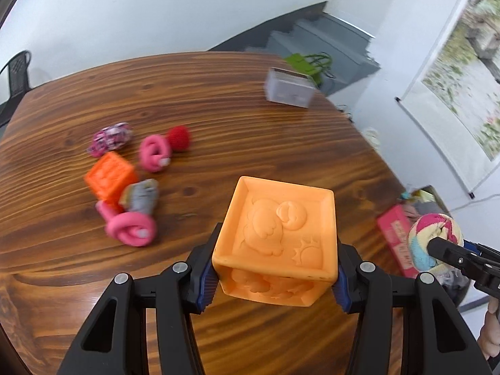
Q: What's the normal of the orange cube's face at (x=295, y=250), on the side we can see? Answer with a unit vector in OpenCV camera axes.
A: x=0.05, y=-0.61, z=-0.79
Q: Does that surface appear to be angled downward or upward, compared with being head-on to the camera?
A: upward
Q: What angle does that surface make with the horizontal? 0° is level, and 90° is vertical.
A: 9°
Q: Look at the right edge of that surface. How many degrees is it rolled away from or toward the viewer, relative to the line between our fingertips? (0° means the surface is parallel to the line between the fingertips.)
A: away from the viewer by 7°
